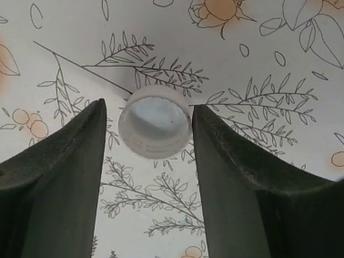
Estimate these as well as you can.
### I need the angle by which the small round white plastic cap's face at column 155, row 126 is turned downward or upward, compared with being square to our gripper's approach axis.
36° upward

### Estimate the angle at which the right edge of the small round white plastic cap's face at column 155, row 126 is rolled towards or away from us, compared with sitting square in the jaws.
1° away from us

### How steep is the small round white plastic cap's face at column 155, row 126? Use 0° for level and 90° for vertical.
6°

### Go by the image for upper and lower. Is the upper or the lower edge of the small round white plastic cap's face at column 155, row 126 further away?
the lower edge

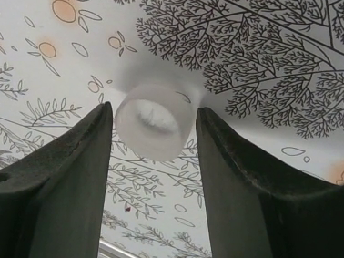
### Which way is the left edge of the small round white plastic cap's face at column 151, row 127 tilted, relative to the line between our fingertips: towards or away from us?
away from us

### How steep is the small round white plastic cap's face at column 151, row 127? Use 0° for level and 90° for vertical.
16°

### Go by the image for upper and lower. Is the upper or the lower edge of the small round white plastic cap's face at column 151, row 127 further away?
the lower edge

